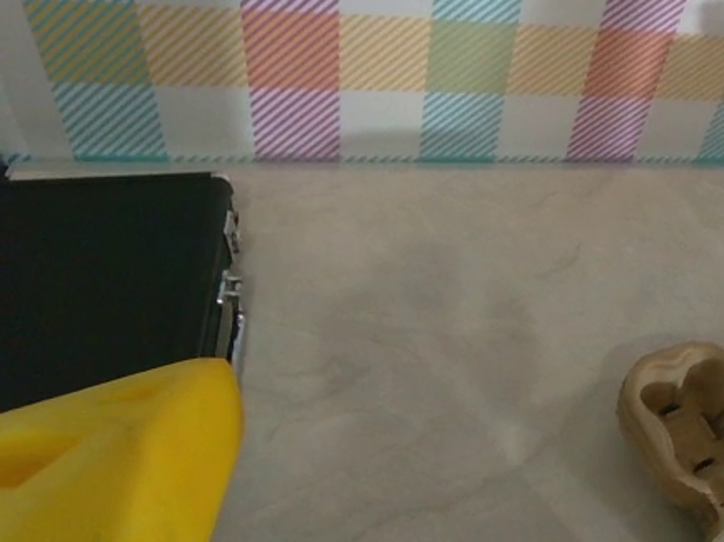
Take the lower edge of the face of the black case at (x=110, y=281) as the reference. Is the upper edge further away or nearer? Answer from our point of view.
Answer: further away
